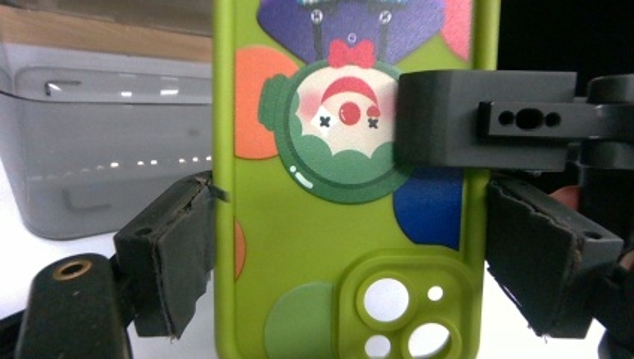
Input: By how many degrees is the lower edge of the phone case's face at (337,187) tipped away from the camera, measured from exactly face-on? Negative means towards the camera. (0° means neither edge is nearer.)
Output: 8
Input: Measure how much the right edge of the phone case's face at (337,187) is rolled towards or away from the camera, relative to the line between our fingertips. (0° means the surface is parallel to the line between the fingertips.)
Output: 1 deg towards
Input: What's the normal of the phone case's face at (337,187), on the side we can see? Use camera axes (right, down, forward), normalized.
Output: [-0.02, 0.11, -0.99]
